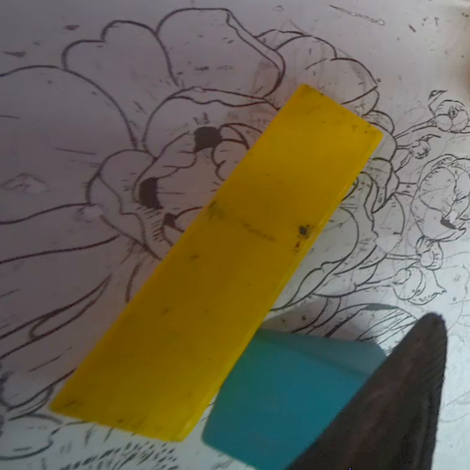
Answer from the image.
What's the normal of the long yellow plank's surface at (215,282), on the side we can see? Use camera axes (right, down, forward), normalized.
[-0.11, 0.08, -0.99]
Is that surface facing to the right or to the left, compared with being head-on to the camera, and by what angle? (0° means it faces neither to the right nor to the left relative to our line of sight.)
7° left
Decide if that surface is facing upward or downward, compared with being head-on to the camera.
Down
